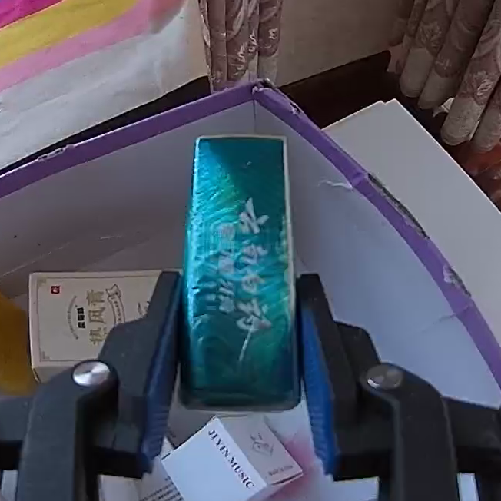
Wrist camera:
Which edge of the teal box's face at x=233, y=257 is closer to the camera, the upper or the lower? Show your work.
Normal (right, down, forward): (0.03, -0.37, -0.93)
Result: lower
